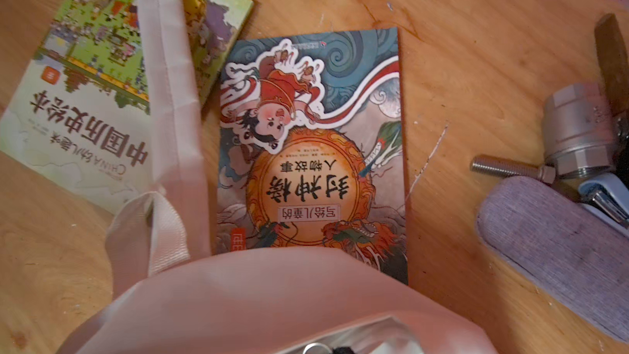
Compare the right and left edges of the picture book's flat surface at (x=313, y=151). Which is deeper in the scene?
The left edge
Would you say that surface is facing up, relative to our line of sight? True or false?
True
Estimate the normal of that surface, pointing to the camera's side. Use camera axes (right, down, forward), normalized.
(-0.22, -0.26, -0.94)
